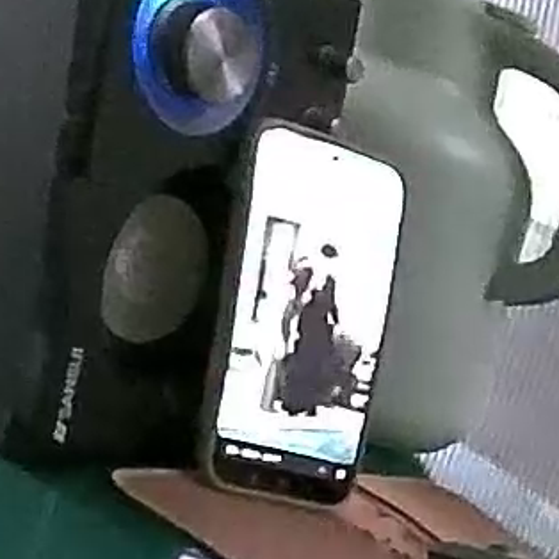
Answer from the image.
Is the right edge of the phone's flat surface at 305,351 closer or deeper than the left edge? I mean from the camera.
deeper
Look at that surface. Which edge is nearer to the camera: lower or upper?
the upper edge
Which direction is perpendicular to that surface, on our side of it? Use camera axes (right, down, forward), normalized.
[0.60, 0.17, -0.78]
